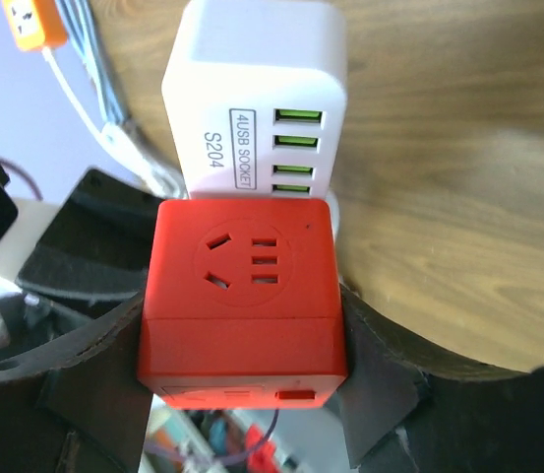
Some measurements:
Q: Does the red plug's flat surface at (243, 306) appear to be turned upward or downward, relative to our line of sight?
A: Upward
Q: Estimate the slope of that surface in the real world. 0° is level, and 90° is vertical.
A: 79 degrees
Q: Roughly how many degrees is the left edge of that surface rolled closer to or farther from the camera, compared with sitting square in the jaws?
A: 1 degree closer to the camera
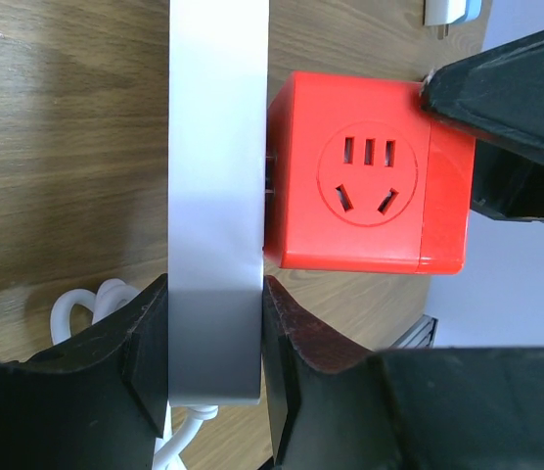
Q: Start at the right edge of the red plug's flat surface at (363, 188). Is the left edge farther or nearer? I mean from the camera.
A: Nearer
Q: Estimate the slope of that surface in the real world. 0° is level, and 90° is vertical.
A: 45 degrees
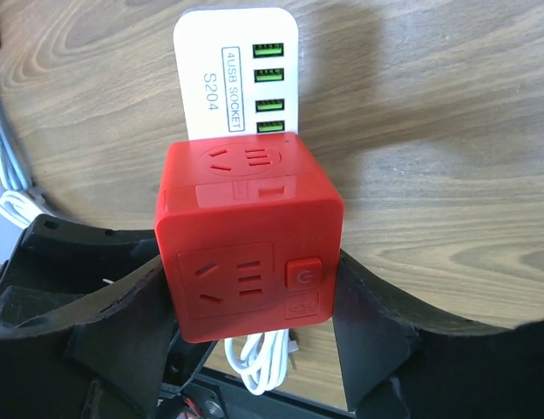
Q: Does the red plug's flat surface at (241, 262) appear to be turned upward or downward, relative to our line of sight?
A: Downward
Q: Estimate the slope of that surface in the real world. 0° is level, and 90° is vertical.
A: 36 degrees
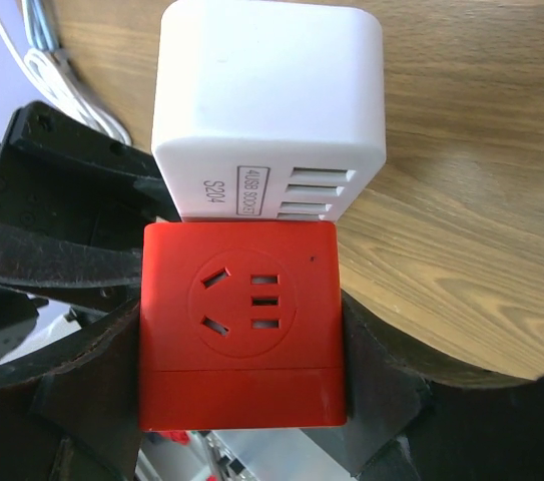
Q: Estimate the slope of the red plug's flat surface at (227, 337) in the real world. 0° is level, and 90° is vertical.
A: 69 degrees
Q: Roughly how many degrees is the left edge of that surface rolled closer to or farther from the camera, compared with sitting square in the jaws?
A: 2 degrees closer to the camera
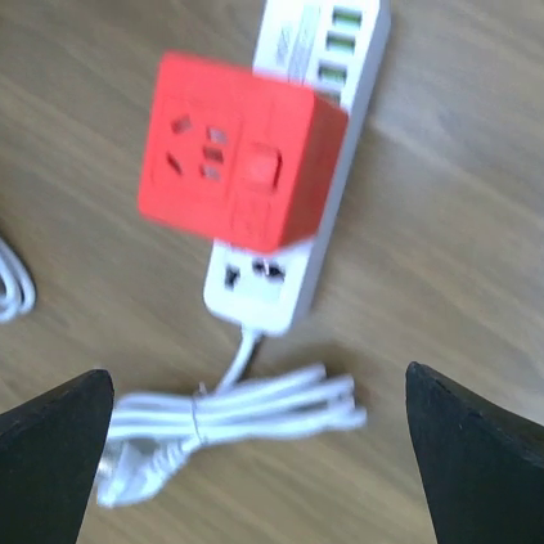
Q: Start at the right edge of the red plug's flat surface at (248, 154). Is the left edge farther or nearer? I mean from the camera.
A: Farther
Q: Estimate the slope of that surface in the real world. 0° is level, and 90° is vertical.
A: 1 degree
